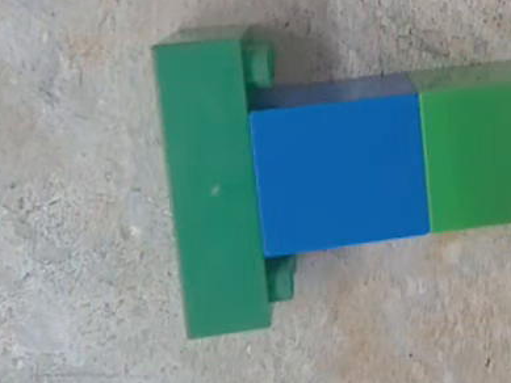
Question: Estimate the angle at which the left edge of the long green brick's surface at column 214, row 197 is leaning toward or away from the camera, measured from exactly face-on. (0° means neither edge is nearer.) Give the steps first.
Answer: Normal (right, down, forward): [-0.09, 0.28, -0.95]
Result: 8 deg away.

